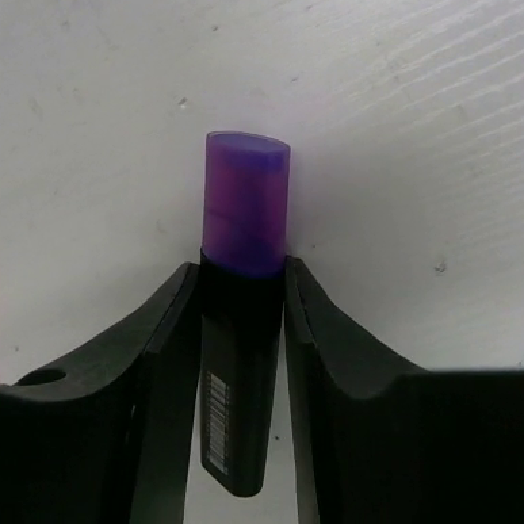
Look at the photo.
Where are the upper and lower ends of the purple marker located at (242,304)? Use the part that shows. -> (247,133) and (236,496)
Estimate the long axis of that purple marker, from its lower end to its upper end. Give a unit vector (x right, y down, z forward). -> x=0.04, y=-0.93, z=-0.35
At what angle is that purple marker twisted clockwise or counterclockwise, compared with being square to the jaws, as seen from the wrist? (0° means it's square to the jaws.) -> clockwise by 4°
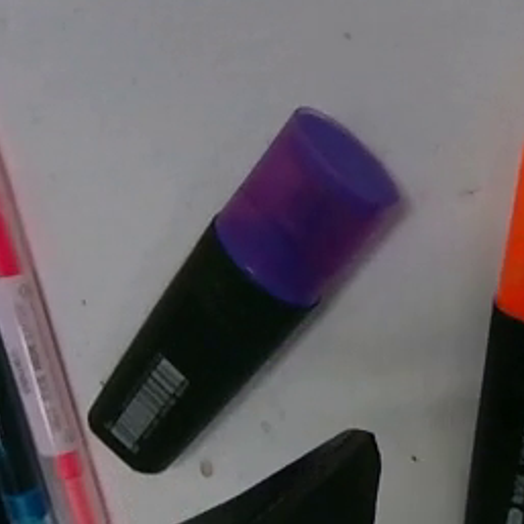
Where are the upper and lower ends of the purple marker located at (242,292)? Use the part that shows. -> (361,141) and (114,457)
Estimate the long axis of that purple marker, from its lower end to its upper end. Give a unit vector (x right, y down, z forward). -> x=0.47, y=-0.64, z=-0.61
